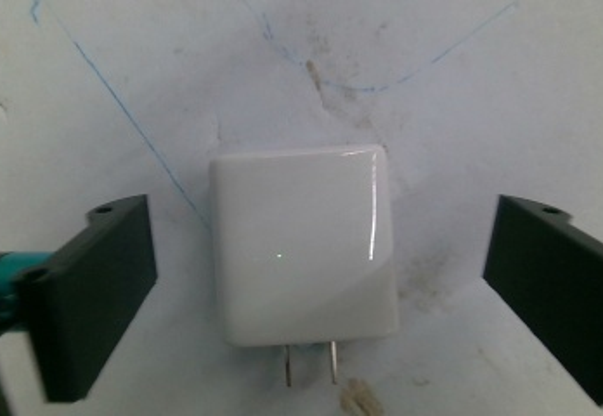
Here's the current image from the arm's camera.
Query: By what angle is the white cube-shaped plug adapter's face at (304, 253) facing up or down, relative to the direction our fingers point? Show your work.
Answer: Normal (right, down, forward): [0.01, -0.04, -1.00]
Fingers: [-0.04, -0.30, 0.95]
Result: 20° up
